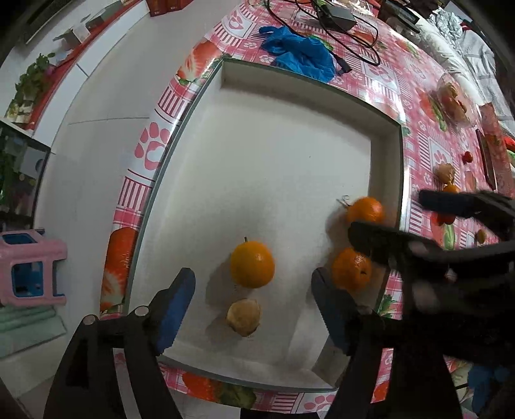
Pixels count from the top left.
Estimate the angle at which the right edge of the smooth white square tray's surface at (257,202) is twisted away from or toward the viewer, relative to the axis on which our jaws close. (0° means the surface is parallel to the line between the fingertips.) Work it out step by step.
Normal (right, down, forward): [0.05, -0.15, -0.99]
Line between the fingertips: [1.00, 0.01, 0.04]
Result: Away by 1°

